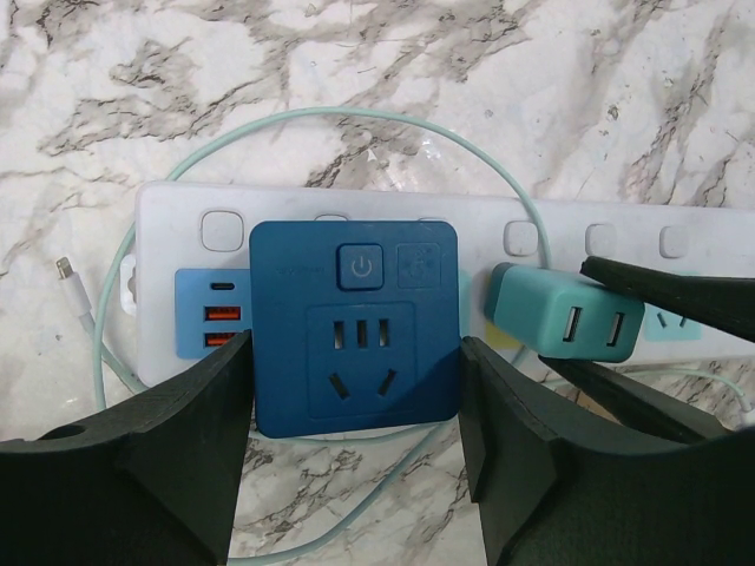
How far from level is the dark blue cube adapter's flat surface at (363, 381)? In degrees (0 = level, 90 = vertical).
1 degree
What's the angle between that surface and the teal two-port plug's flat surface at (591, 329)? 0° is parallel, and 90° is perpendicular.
12 degrees
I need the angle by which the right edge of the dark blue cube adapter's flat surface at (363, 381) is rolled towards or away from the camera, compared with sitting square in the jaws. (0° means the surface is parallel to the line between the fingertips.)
away by 13 degrees
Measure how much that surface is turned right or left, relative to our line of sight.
right by 11 degrees
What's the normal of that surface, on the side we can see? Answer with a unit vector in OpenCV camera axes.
(0.22, 0.01, -0.98)
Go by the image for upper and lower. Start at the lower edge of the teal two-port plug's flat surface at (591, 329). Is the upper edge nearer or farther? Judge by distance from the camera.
nearer
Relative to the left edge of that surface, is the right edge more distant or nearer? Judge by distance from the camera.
more distant
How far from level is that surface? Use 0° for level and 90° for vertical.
12 degrees
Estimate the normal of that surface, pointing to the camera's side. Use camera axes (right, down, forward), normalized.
(0.18, 0.22, -0.96)
